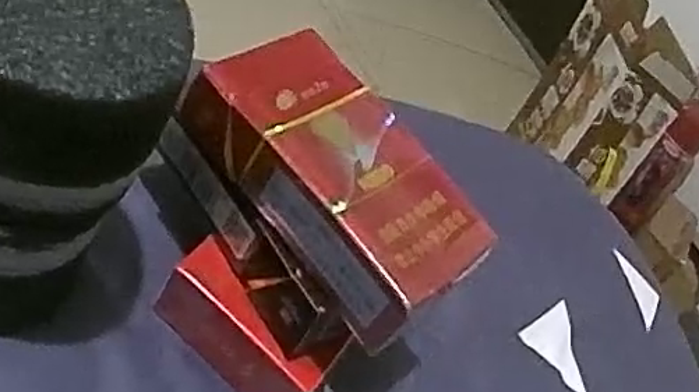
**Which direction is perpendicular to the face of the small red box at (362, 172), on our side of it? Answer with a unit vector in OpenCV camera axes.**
(0.51, -0.62, -0.60)

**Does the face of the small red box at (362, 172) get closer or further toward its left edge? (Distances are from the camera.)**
closer

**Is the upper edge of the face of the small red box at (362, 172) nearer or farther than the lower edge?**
farther

